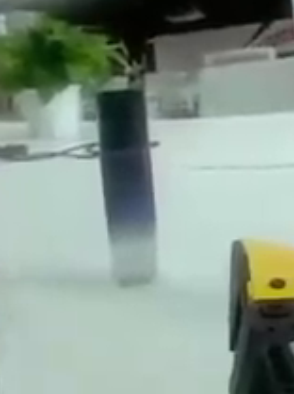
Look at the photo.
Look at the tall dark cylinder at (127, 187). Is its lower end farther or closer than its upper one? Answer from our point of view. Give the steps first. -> Ends: lower (136, 284); upper (118, 90)
Axis, upper to lower (right, down, forward): (0.08, 0.96, 0.27)
Result: Farther
